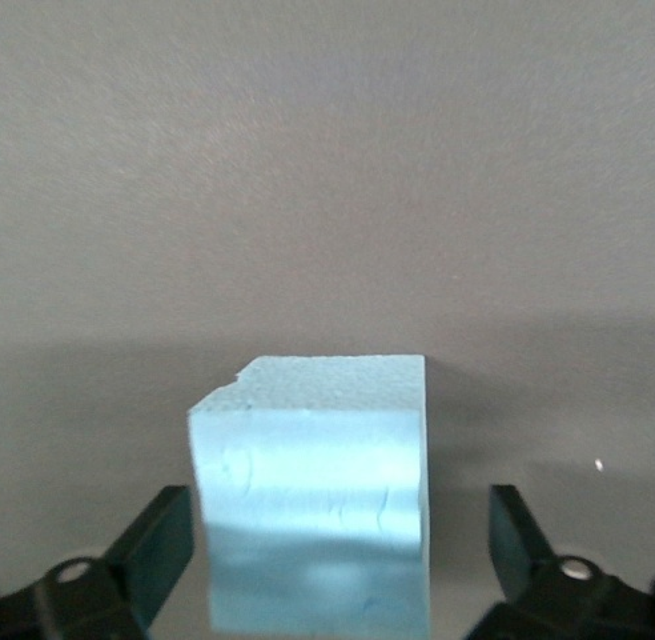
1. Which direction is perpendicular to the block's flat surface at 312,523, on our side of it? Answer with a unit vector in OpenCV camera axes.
[-0.17, 0.14, -0.98]
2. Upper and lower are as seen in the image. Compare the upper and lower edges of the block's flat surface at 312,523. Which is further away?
The lower edge.
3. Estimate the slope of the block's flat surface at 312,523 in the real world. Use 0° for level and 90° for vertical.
1 degree.
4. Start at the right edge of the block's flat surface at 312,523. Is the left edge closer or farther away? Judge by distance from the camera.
Farther away.
